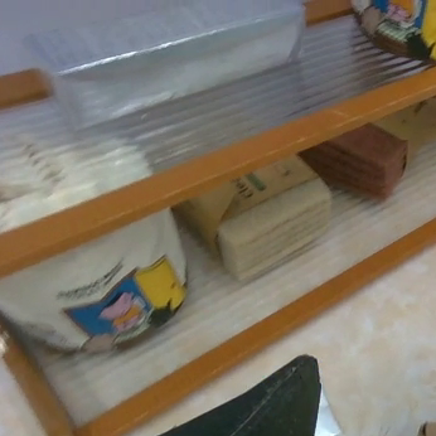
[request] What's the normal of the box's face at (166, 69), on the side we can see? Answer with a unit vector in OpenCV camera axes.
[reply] (0.46, 0.58, -0.68)
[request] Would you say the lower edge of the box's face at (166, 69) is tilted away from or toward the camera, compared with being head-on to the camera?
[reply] Away from the camera.
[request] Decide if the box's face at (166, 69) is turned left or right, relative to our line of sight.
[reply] Right.
